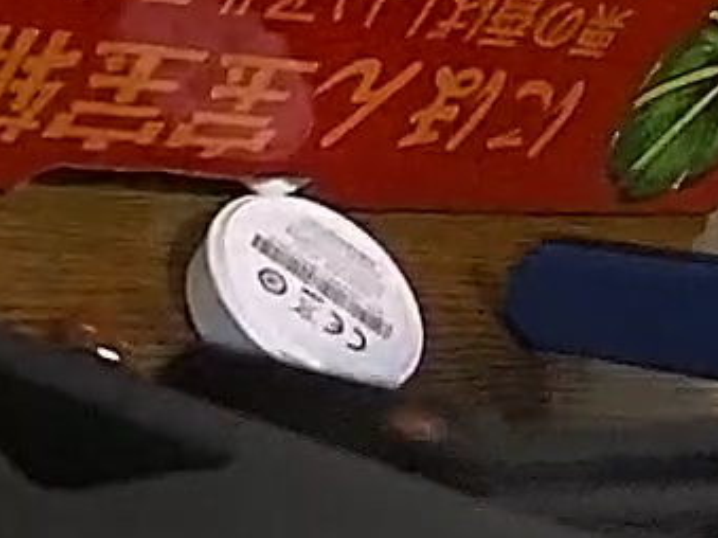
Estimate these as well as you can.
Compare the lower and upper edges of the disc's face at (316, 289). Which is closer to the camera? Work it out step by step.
Normal (right, down, forward): x=0.54, y=-0.64, z=-0.54
Result: The lower edge.

